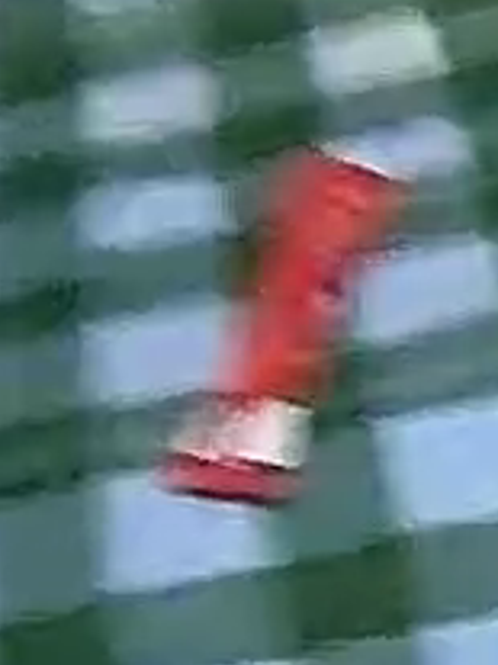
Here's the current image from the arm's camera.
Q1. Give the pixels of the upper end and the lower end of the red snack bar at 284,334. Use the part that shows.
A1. 351,155 and 221,514

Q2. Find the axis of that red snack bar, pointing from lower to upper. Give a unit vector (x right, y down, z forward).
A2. (0.27, -0.70, 0.66)

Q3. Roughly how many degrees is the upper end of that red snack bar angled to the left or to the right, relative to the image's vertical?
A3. Right by 20 degrees

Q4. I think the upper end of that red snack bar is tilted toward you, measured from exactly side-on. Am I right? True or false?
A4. False

